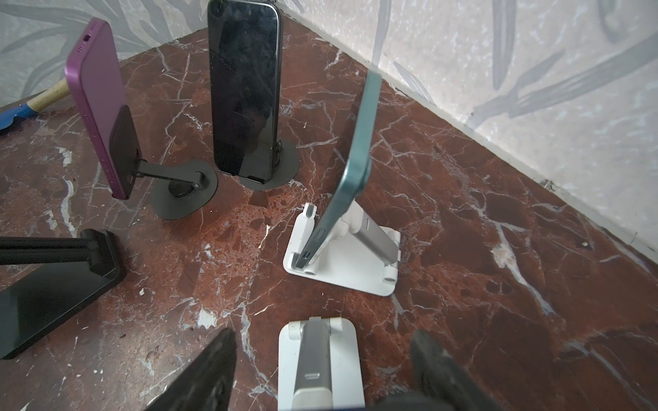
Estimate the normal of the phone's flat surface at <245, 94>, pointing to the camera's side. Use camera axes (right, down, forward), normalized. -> [-0.26, 0.39, -0.88]
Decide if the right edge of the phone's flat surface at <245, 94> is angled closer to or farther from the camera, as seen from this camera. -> Closer.
